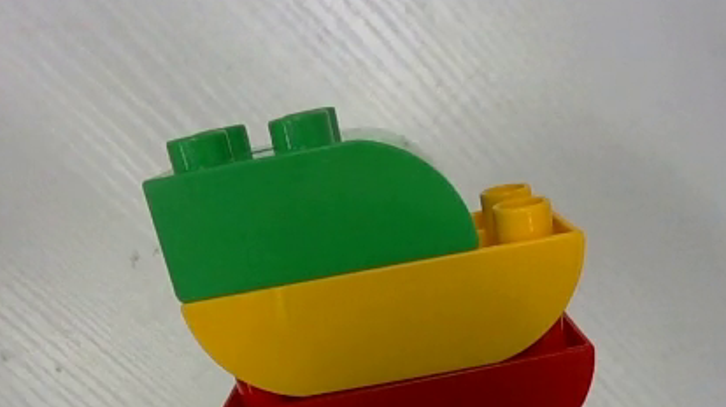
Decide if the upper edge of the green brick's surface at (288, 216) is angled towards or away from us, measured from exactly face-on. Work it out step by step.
Normal (right, down, forward): [0.00, 0.14, -0.99]
Result: towards us
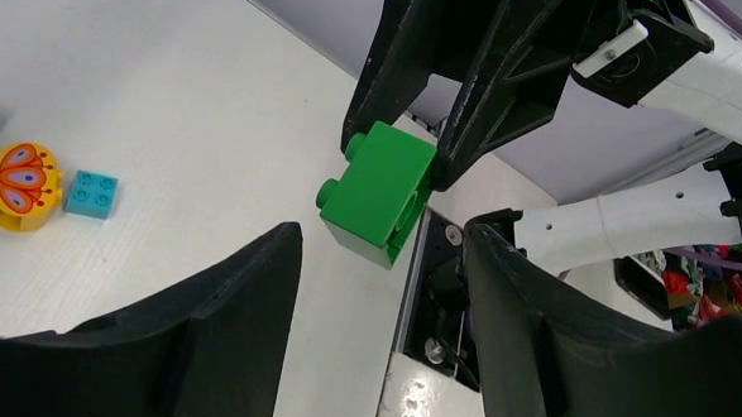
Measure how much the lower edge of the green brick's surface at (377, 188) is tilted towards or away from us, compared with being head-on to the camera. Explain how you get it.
Normal (right, down, forward): [-0.15, -0.33, -0.93]
Result: towards us by 22°
